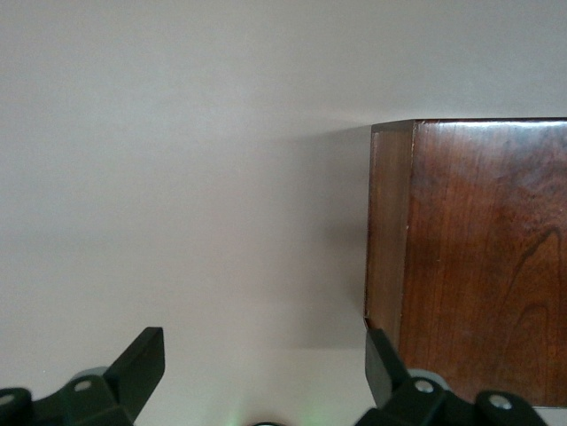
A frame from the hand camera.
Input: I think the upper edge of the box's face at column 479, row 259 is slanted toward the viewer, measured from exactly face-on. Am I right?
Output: Yes.
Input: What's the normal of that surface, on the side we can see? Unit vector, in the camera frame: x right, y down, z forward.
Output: [-0.04, 0.21, -0.98]
